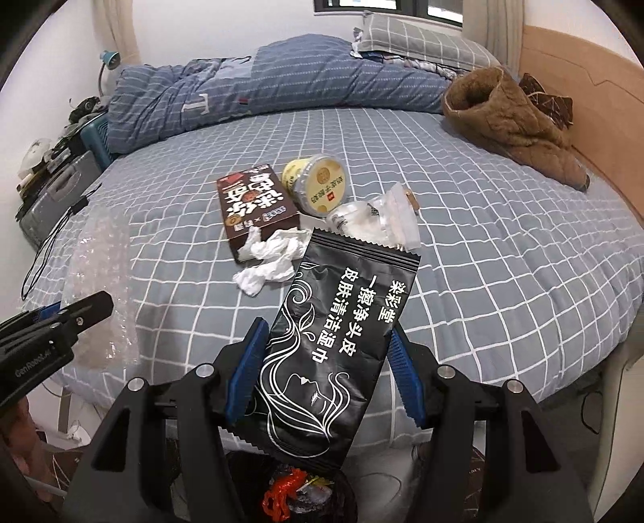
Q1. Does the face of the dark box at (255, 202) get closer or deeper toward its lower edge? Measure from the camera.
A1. Closer

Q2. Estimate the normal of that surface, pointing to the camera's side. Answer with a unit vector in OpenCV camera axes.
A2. (-0.06, -0.62, -0.78)

